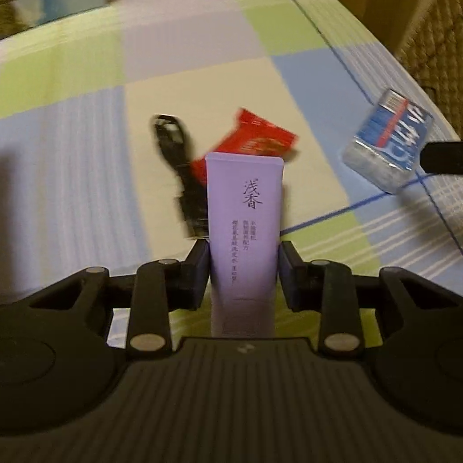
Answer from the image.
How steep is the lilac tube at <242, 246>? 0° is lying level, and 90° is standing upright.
43°

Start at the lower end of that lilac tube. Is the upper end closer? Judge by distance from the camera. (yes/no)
yes

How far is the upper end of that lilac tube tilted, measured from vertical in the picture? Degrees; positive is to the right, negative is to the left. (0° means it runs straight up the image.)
2

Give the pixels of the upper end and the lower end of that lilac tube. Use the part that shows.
<246, 153> and <239, 337>

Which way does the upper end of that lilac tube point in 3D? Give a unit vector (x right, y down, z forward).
(0.02, -0.93, -0.37)

